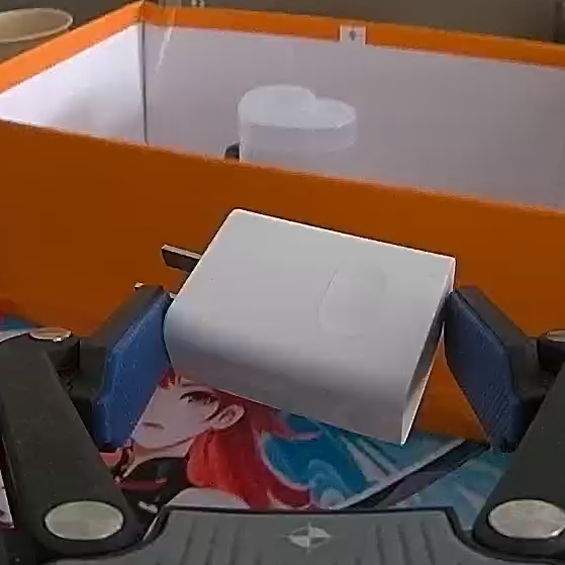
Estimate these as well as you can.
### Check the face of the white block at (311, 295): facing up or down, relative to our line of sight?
up

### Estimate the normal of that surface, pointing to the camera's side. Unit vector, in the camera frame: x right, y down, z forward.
x=-0.07, y=-0.65, z=-0.76

